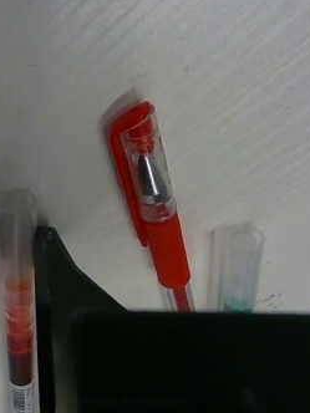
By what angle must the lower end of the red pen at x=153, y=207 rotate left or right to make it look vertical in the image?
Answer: turn it left by 16°
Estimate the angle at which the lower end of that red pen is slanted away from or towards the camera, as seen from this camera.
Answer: away by 42°
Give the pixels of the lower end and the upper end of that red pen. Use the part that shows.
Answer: x=183, y=312 and x=124, y=107
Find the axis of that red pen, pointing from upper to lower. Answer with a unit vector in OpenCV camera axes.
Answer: (0.20, 0.74, 0.64)
